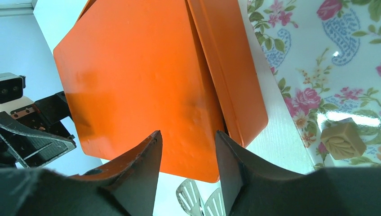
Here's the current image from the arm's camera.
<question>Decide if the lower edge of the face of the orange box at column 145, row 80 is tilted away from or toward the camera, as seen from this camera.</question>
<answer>Away</answer>
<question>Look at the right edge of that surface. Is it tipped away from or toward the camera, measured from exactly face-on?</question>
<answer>Toward</answer>
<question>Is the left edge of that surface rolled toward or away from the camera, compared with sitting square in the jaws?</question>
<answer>Away</answer>
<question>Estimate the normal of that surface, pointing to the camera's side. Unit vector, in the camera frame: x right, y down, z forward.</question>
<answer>(-0.64, 0.27, -0.72)</answer>
